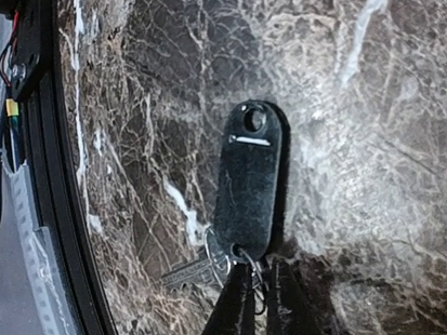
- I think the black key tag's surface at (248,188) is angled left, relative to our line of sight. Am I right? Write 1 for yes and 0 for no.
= 1
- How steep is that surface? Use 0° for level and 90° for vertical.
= 1 degree
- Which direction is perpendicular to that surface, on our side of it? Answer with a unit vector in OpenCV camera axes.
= (-0.70, 0.05, -0.71)
